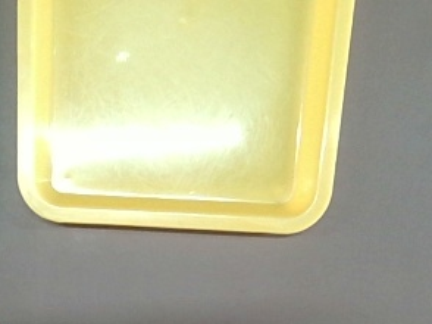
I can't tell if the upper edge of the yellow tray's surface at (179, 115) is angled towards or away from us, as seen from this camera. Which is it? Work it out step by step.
Normal (right, down, forward): (0.15, -0.08, -0.99)
Result: Away
